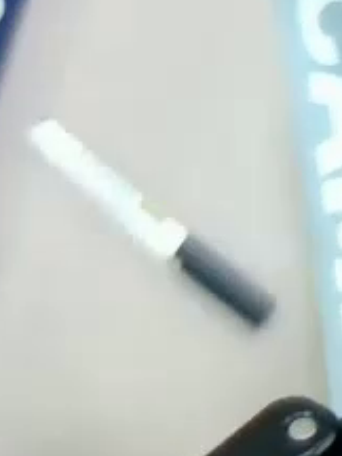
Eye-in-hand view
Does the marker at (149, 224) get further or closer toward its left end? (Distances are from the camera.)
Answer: Further
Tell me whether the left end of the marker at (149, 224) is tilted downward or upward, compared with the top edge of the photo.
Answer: Up
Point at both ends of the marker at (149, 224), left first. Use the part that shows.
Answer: (32, 127) and (270, 315)
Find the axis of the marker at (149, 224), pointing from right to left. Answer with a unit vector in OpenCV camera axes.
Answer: x=-0.77, y=-0.59, z=0.24
